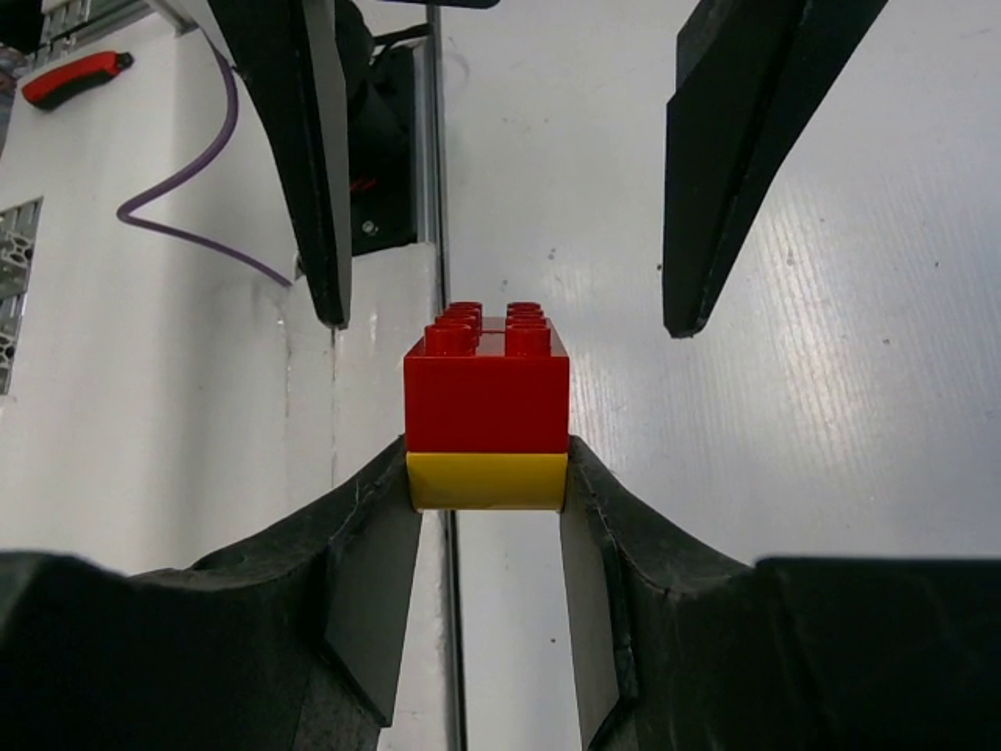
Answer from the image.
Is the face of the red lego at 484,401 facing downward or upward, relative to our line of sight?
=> Downward
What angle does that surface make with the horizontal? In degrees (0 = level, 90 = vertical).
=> 36 degrees
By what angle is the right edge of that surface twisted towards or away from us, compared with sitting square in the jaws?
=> Away from us by 1 degree
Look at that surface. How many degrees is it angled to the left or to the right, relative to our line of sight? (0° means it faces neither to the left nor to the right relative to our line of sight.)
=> To the left by 3 degrees
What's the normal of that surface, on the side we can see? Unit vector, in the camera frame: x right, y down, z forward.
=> x=-0.02, y=0.24, z=-0.97
